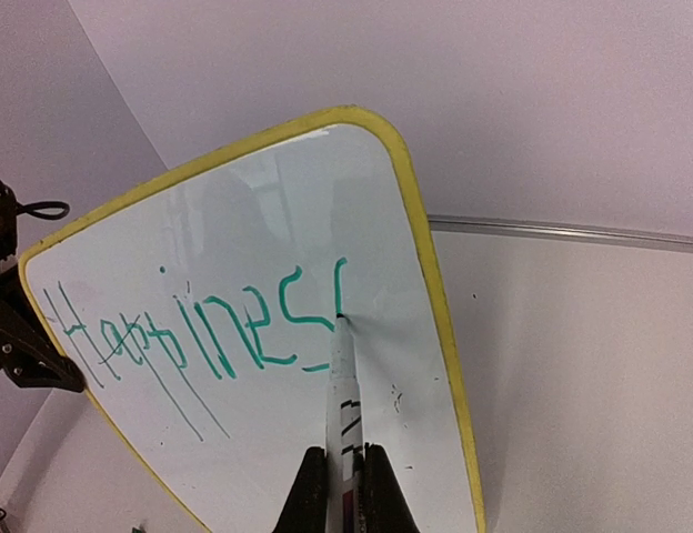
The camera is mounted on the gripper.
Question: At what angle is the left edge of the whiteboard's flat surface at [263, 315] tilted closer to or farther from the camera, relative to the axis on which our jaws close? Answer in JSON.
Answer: {"direction": "farther", "degrees": 8}

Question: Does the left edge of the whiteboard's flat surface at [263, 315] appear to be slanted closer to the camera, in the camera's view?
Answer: nope

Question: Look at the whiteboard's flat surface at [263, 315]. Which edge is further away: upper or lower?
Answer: lower

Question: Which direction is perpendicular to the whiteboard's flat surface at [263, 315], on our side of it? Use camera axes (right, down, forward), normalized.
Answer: x=-0.14, y=0.42, z=-0.90

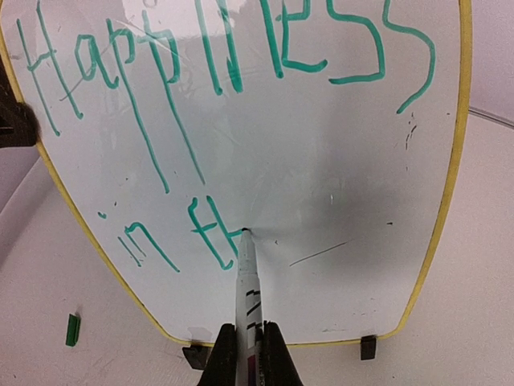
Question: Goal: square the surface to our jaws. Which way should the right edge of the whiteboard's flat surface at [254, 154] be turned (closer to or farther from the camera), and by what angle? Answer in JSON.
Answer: {"turn": "farther", "degrees": 6}

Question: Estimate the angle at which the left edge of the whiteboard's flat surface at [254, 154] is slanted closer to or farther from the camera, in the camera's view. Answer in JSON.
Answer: {"direction": "farther", "degrees": 6}

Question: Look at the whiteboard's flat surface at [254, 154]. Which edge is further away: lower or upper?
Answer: lower

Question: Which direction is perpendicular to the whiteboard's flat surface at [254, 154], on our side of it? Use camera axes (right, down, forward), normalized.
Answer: x=-0.08, y=0.57, z=-0.82

